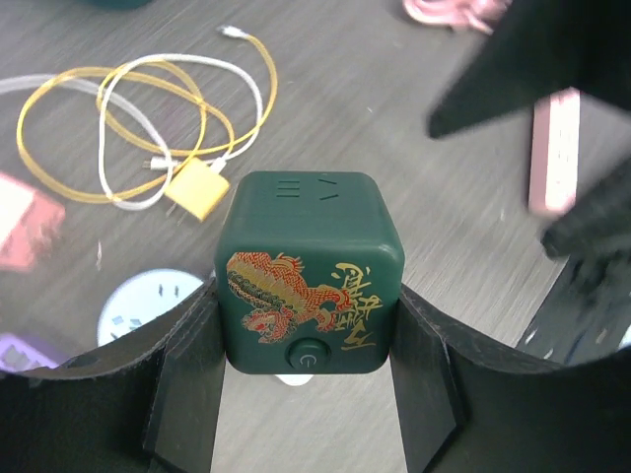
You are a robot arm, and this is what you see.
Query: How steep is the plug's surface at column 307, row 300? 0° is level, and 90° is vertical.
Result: 39°
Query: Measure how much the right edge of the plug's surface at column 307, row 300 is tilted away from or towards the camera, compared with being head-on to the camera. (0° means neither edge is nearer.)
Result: 1° away
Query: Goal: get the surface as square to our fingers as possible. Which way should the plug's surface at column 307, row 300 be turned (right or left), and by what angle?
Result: turn it 2° left
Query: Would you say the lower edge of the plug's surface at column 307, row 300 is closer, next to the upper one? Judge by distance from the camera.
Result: no
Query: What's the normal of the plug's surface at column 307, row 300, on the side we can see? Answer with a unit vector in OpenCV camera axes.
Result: (0.04, 0.46, -0.89)
